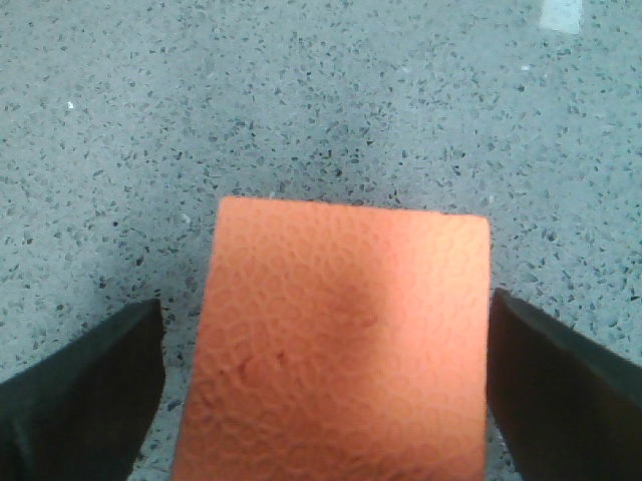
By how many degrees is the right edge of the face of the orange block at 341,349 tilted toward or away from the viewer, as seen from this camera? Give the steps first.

Normal (right, down, forward): (-0.08, -0.26, -0.96)
Result: toward the viewer by 3°

